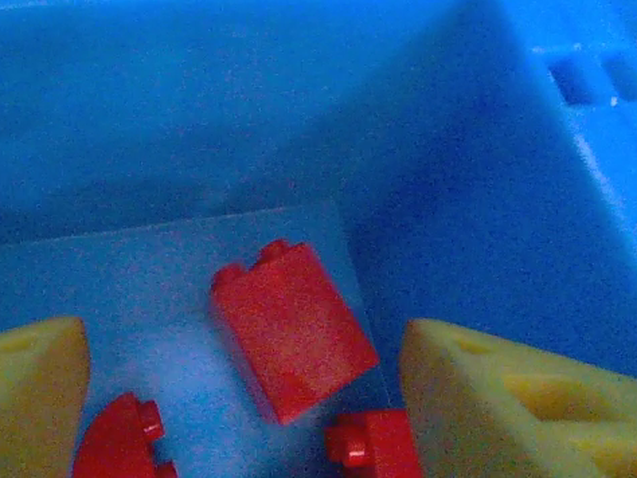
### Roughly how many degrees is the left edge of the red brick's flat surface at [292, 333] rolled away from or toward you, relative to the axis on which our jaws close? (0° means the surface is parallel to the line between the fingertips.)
Toward by 6 degrees

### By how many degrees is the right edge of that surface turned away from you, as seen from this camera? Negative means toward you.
11

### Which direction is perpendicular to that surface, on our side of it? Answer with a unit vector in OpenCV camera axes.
(0.23, -0.29, -0.93)

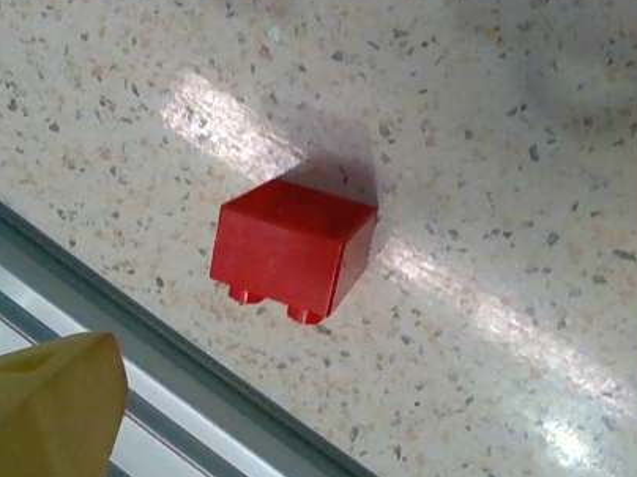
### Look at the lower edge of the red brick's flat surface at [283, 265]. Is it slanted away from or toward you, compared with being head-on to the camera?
Away

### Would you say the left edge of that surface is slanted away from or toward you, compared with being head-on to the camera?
Away

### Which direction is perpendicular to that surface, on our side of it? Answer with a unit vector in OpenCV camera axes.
(-0.33, 0.28, -0.90)

